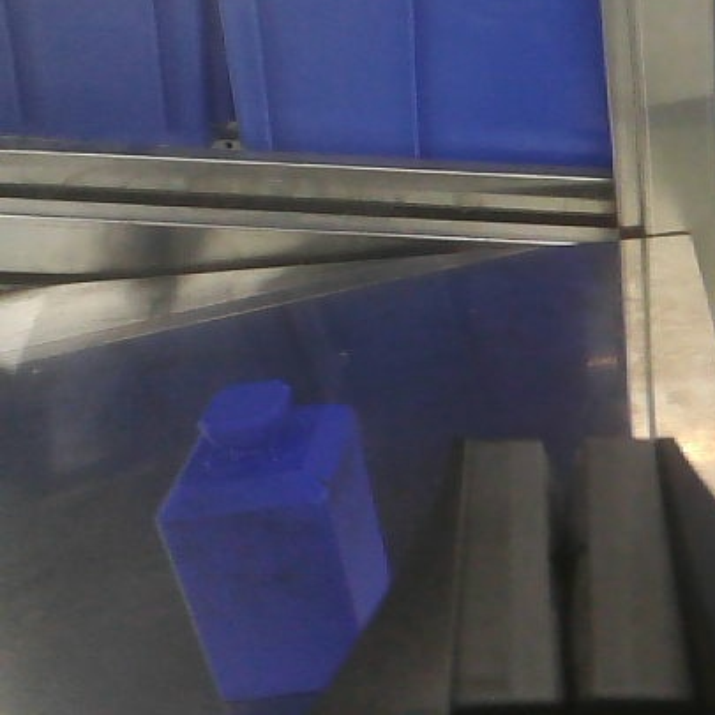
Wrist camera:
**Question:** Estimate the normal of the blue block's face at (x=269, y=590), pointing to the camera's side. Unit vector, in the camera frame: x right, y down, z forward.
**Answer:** x=-0.18, y=0.47, z=-0.86

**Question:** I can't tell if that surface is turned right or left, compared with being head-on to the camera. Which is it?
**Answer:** Left.

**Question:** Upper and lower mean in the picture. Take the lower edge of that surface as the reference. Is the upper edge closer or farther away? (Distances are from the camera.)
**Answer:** Closer.

